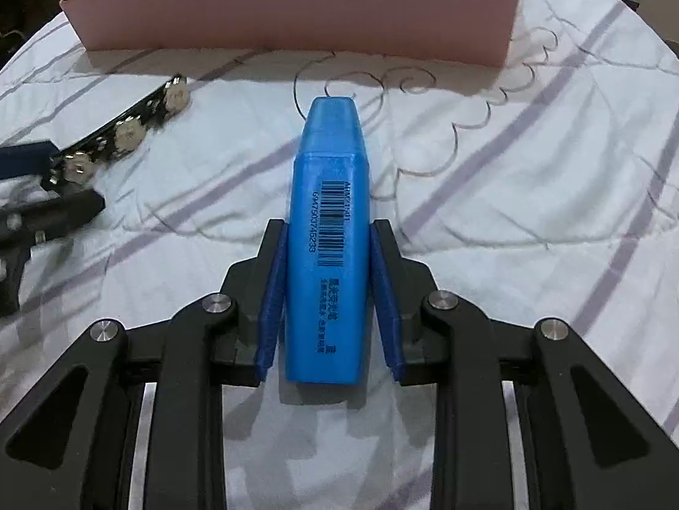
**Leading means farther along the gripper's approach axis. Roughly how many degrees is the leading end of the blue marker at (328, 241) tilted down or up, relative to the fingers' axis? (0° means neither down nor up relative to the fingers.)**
up by 41 degrees

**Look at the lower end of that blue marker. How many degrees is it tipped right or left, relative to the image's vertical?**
left by 3 degrees

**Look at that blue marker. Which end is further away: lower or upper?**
upper

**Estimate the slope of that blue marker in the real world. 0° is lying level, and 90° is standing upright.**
5 degrees

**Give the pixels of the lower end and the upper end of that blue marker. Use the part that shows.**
(320, 383) and (335, 97)

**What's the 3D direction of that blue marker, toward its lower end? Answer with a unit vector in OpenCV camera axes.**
(-0.04, 0.96, -0.28)

